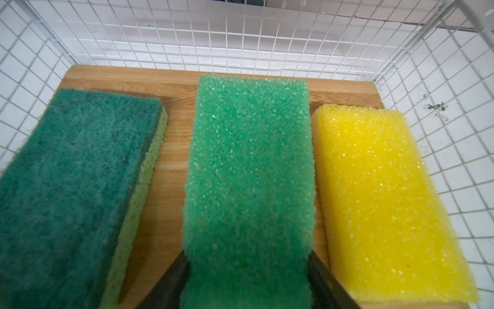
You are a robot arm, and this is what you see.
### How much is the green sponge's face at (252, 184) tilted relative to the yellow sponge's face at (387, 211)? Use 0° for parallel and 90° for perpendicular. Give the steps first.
Normal (right, down, forward): (0.07, -0.32, -0.94)
Other normal: (0.06, -0.41, -0.91)
Result: 5°

